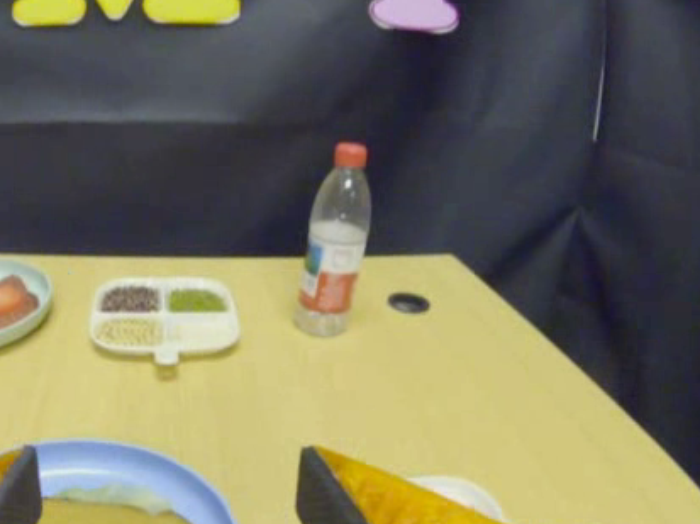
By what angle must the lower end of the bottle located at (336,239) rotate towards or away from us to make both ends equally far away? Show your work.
Ends: lower (318,335); upper (351,142)
Axis, upper to lower (right, down, forward): [-0.16, 0.94, 0.31]
Result: turn it towards us by 16 deg

